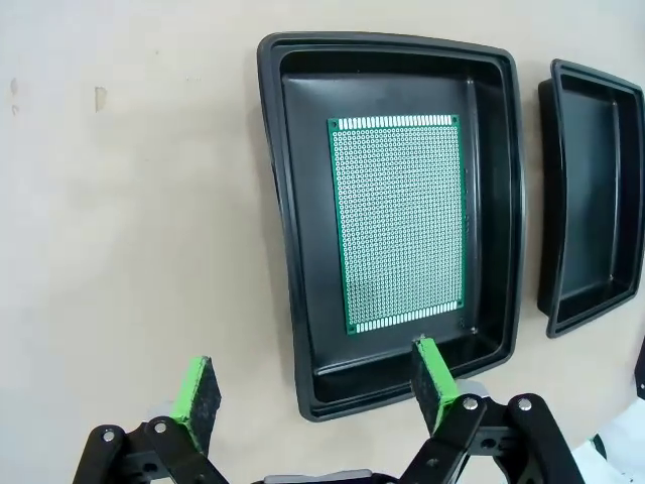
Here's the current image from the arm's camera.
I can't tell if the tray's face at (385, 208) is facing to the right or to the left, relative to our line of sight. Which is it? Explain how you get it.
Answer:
Normal (right, down, forward): (0.25, 0.19, -0.95)
Result: right
